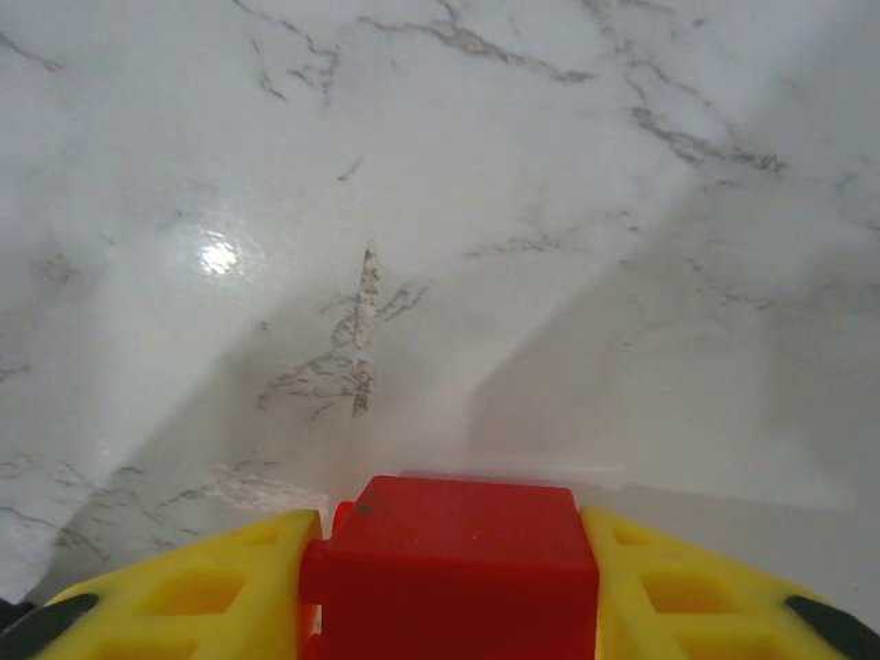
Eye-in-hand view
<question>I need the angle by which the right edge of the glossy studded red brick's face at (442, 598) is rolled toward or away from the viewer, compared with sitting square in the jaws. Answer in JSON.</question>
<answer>{"direction": "toward", "degrees": 3}</answer>
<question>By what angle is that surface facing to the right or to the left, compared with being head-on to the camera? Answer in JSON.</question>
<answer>{"direction": "left", "degrees": 4}</answer>
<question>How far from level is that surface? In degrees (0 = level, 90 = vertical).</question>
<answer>4°</answer>
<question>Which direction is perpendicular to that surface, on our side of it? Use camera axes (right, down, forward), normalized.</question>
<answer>[-0.07, 0.07, -1.00]</answer>
